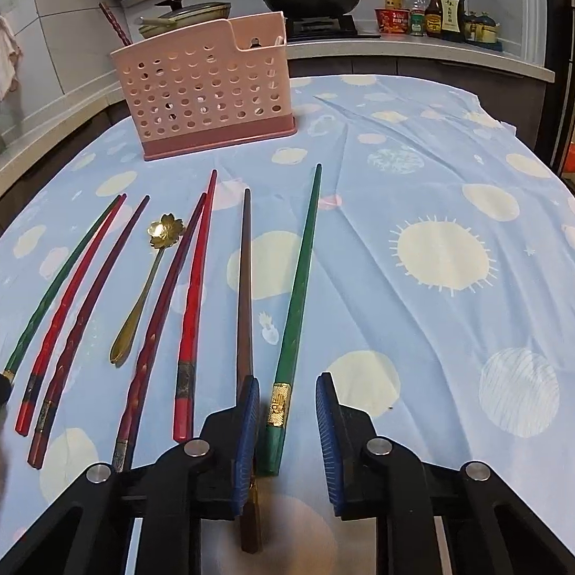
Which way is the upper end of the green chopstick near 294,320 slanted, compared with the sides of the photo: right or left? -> Right.
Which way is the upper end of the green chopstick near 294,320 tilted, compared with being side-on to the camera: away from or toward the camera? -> Away from the camera.
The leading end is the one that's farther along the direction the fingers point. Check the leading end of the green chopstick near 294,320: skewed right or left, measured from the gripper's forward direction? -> Right.
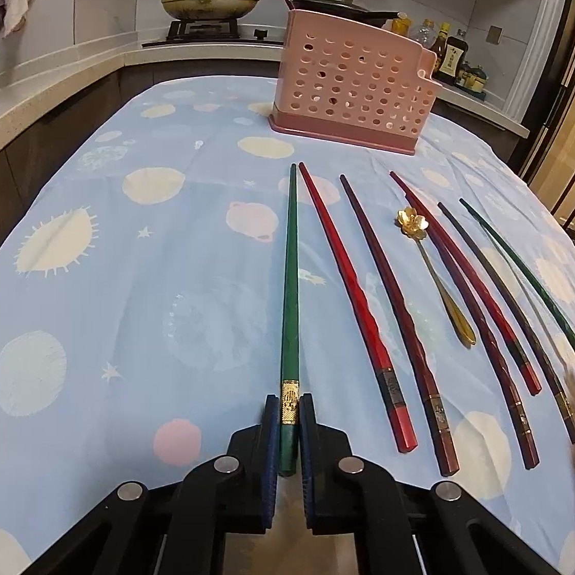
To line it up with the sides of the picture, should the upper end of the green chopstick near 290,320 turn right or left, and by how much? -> Turn it 1 degree left.
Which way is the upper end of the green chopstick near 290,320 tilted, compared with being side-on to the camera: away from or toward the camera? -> Away from the camera.
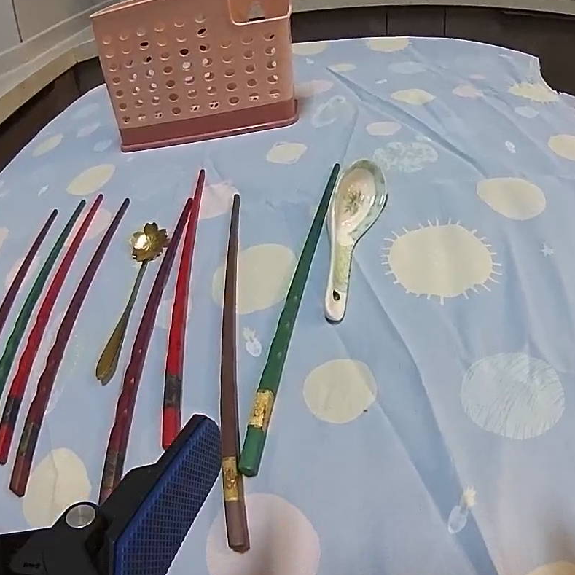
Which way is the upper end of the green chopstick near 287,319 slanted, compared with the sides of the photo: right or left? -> Right.
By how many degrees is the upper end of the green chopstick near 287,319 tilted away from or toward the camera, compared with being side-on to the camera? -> 45 degrees away from the camera.
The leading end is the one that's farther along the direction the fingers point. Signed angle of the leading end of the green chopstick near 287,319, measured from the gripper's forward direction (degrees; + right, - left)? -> 3
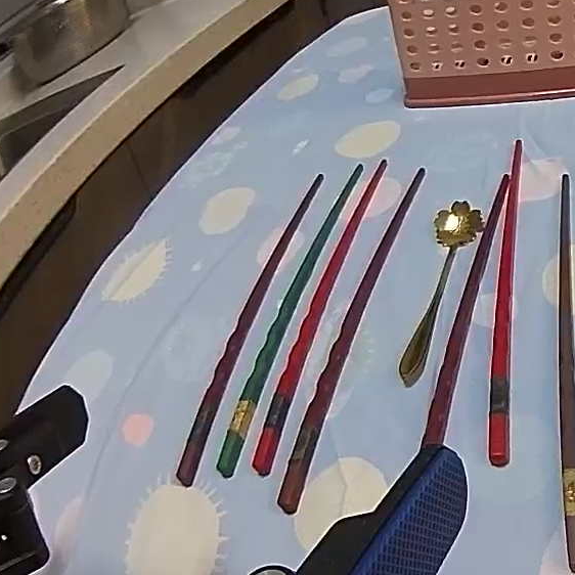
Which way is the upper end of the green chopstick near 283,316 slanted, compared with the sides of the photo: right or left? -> Right.
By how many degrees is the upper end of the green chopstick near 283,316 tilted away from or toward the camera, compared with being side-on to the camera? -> 40 degrees away from the camera.
